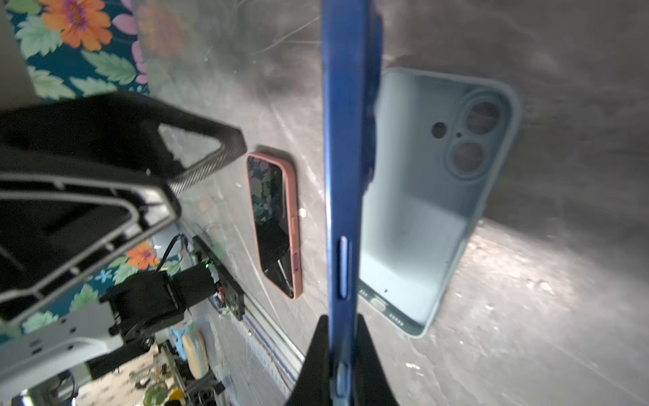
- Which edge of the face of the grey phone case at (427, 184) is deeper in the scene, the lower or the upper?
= the lower edge
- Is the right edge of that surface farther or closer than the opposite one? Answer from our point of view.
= closer
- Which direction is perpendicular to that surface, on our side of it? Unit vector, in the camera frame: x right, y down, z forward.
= [-0.70, 0.28, -0.66]
